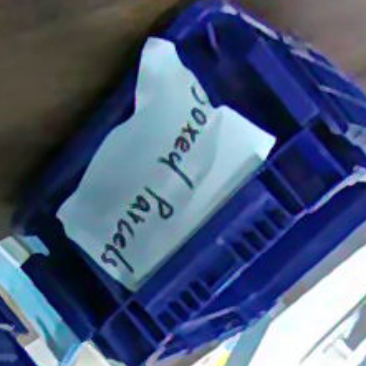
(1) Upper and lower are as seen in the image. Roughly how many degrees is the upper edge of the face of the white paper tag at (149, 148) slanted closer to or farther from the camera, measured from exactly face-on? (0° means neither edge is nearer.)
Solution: 3 deg closer to the camera.
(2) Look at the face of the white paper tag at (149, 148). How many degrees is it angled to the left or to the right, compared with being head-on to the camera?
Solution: 16 deg to the left.
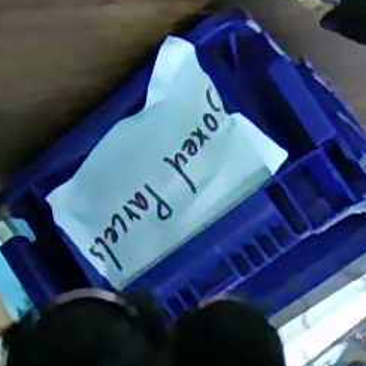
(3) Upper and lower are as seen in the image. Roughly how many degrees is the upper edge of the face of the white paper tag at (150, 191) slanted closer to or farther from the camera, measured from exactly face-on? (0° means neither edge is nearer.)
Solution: 7 deg closer to the camera.
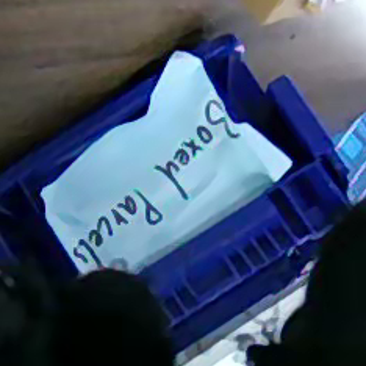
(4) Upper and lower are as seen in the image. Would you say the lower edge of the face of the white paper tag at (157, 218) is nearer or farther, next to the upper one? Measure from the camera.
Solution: Nearer.
